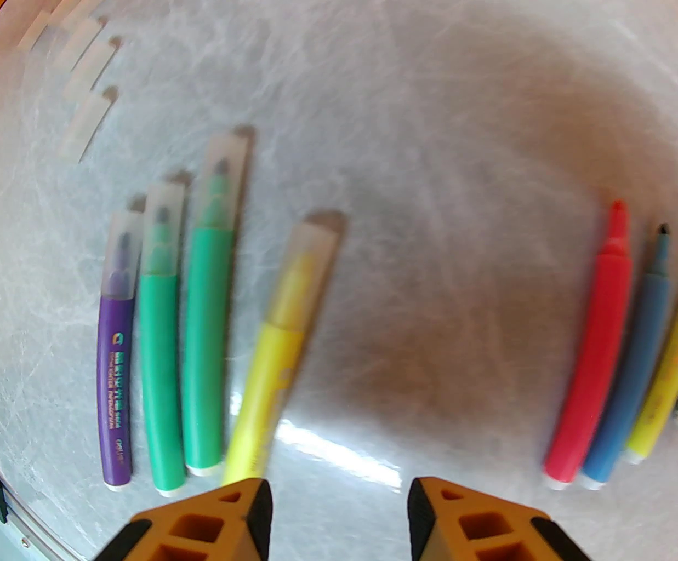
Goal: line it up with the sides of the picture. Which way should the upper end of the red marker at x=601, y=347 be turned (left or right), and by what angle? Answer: turn it left by 13°
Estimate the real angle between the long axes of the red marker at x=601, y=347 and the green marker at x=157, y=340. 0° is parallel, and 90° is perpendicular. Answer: 9°
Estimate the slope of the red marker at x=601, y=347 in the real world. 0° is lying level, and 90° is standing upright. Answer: 1°
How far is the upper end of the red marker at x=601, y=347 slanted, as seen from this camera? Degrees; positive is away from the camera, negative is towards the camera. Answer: -2
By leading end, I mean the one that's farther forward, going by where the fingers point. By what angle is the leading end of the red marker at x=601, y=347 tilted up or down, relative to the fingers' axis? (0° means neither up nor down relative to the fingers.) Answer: up by 67°
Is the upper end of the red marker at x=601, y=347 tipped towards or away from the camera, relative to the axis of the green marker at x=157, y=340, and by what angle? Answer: away by 4°
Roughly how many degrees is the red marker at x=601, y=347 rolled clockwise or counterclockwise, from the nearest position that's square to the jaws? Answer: clockwise by 13°
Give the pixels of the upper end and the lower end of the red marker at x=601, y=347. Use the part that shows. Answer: x=618, y=199 and x=552, y=488
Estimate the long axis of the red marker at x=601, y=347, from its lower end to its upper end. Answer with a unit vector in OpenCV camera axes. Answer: [0.19, -0.98, -0.01]
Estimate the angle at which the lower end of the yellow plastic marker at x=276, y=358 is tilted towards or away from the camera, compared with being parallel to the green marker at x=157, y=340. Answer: away by 2°
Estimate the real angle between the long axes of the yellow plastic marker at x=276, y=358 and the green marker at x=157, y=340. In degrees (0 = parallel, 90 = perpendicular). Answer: 15°
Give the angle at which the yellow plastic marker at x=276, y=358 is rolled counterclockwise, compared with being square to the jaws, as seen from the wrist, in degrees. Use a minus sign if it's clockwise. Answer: -20
